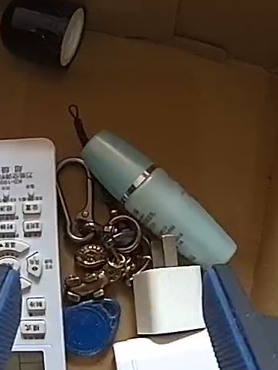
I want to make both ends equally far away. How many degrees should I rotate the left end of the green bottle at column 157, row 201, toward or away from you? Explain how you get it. Ends: left column 89, row 137; right column 225, row 264
Axis, right to left (right, down, forward): (-0.73, -0.68, 0.12)
Result: Turn it toward me by 4°.
